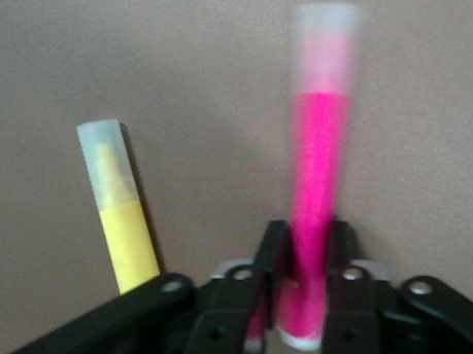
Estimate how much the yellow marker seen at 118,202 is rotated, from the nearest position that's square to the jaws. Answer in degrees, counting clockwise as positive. -18
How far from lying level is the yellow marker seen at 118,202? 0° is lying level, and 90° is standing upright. 2°
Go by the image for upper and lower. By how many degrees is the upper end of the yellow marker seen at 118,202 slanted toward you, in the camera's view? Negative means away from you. -4
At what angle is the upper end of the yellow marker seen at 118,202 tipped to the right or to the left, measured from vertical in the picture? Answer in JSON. {"direction": "left", "degrees": 15}
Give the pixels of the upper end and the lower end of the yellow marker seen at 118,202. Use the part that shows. 97,121 and 140,285
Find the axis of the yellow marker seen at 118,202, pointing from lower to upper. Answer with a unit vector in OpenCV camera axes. [-0.30, -0.95, 0.04]
